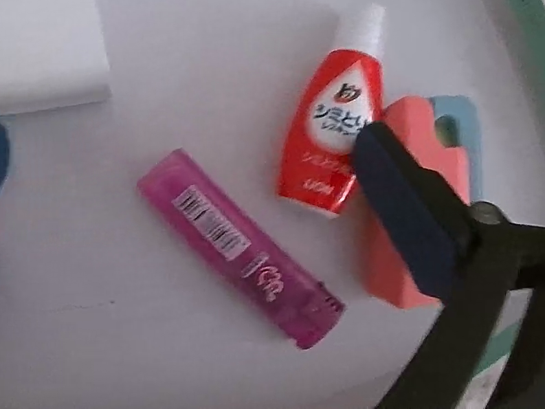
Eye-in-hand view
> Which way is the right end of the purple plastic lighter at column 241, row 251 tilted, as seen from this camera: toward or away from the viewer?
away from the viewer
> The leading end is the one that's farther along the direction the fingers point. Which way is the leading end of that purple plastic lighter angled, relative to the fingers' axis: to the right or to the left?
to the left
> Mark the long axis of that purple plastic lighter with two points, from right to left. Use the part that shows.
column 328, row 332 and column 158, row 162
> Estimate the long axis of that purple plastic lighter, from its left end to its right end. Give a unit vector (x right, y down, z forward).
(0.69, 0.72, 0.12)
